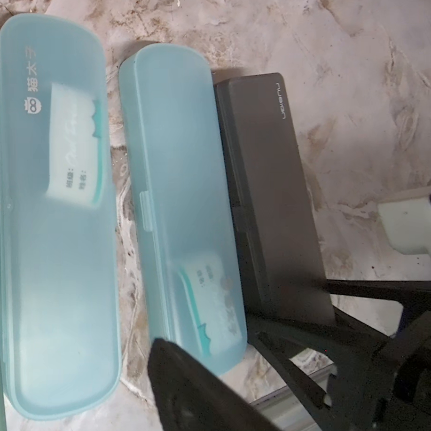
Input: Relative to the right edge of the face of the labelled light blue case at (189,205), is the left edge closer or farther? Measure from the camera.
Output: Closer.
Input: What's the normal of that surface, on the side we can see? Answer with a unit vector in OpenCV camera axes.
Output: [0.80, -0.03, -0.60]
